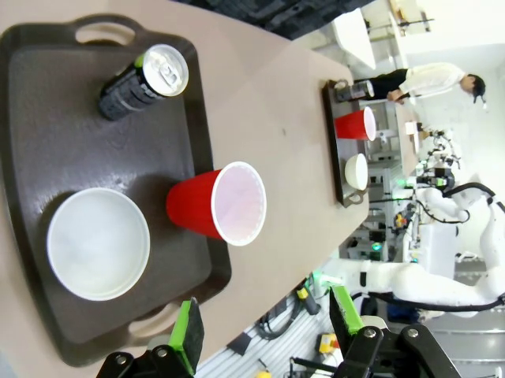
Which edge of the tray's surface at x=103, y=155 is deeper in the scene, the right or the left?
The right edge.
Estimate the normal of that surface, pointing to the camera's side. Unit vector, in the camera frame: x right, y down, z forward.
x=0.78, y=-0.04, z=-0.62
